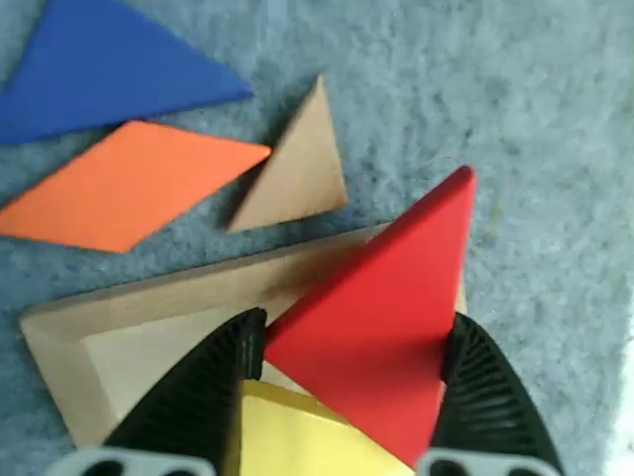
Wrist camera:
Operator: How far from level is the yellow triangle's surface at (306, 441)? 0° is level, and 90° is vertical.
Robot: 1°
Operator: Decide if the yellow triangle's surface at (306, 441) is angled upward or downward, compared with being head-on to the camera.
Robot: down
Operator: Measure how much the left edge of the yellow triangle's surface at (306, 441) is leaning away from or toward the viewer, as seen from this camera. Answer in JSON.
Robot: {"direction": "toward", "degrees": 9}
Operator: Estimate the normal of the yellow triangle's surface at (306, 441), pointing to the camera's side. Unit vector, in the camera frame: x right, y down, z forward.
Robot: x=0.14, y=0.26, z=-0.96
